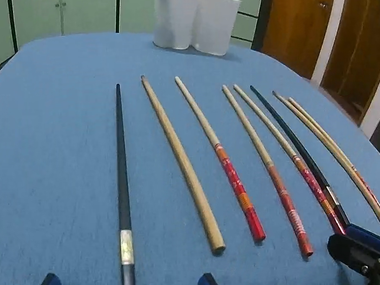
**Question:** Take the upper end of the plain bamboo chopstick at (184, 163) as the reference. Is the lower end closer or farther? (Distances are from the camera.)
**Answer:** Closer.

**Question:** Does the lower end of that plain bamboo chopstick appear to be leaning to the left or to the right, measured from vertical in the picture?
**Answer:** To the right.

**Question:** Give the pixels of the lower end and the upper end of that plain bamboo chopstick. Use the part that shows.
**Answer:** (221, 252) and (141, 77)

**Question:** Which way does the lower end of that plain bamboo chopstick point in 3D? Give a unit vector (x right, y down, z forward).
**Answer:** x=0.31, y=0.58, z=-0.75

